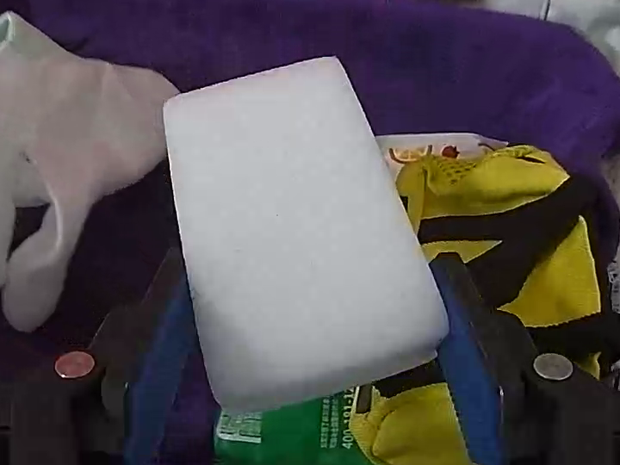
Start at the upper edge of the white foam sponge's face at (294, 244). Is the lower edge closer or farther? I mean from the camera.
Closer

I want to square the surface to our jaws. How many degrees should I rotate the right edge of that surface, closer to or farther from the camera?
Turn it farther from the camera by 4 degrees

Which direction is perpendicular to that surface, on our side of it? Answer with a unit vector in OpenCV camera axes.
(-0.07, -0.40, -0.92)

